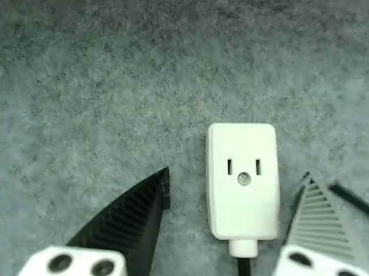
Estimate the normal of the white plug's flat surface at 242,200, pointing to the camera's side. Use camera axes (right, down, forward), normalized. (-0.03, -0.18, -0.98)
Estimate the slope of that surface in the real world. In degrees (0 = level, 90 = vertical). 1 degree
